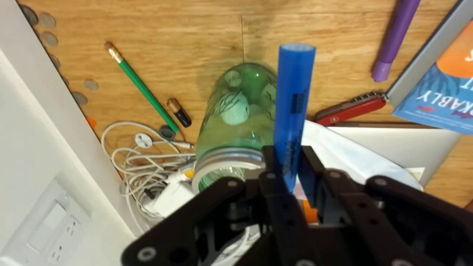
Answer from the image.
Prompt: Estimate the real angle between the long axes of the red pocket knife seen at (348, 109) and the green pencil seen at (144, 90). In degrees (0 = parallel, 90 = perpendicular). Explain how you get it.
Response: Ends: right (385, 96); left (315, 121)
Axis, left to right (right, down, forward): (0.86, -0.33, -0.39)
Other ends: upper (105, 42); lower (178, 132)
Other axis, lower to upper: (-0.42, -0.68, -0.61)
Result: 84 degrees.

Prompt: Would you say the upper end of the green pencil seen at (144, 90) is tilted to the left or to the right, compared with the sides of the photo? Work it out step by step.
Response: Ends: upper (105, 42); lower (178, 132)
Result: To the left.

